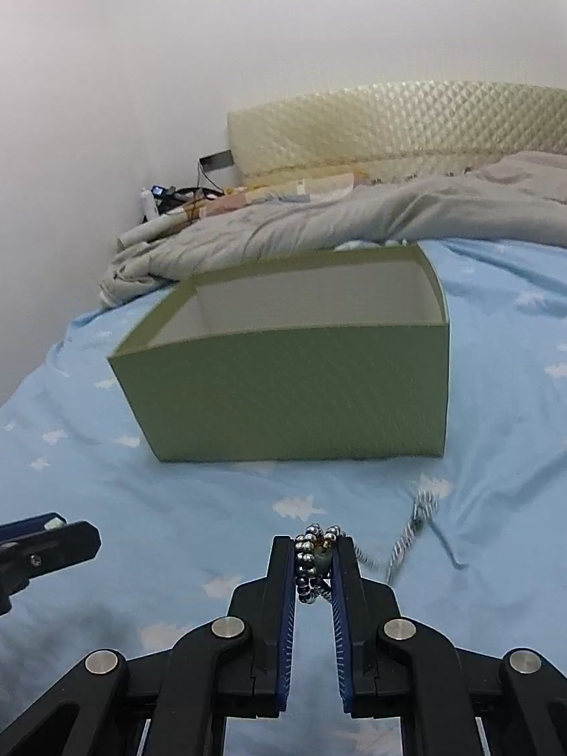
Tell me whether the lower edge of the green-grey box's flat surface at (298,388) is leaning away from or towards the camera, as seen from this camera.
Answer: away
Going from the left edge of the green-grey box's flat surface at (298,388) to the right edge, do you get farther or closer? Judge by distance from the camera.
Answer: closer
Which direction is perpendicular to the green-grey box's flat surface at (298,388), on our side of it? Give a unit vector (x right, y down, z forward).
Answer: (-0.21, 0.51, -0.83)
